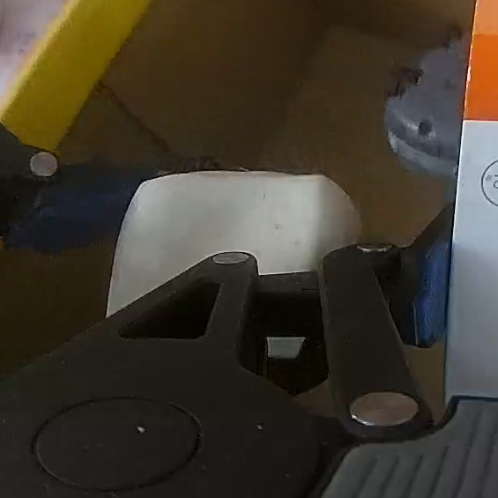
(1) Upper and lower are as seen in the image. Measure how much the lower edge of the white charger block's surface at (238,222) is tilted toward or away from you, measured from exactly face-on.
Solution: toward me by 25 degrees
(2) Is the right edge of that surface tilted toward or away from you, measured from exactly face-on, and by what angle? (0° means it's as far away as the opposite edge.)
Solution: toward me by 16 degrees
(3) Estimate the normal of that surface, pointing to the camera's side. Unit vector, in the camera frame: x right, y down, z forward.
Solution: [-0.25, -0.38, -0.89]
